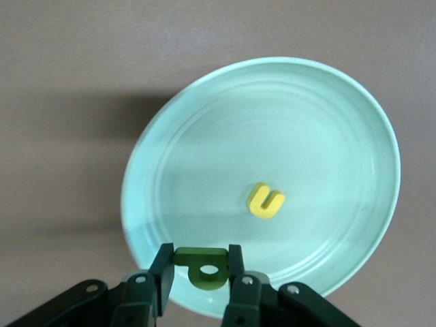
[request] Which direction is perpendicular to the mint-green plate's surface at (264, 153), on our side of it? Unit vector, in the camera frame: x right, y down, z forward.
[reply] [0.12, 0.30, -0.95]
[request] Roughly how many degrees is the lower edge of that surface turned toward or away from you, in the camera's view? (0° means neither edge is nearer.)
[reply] 16 degrees away from me
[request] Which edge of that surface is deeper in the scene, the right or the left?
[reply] the right edge
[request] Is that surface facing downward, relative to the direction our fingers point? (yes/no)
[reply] yes
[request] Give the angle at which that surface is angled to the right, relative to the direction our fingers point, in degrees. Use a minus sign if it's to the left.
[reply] 7
